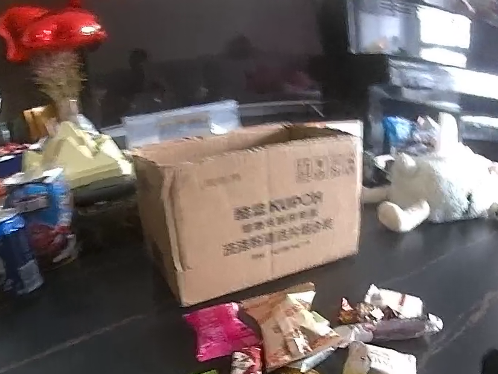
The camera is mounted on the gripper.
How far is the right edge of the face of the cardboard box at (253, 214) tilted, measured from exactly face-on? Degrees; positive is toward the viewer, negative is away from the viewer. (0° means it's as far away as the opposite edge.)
-28
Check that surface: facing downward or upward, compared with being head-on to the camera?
down
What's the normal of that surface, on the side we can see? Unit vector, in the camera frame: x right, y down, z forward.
x=0.44, y=0.24, z=-0.87
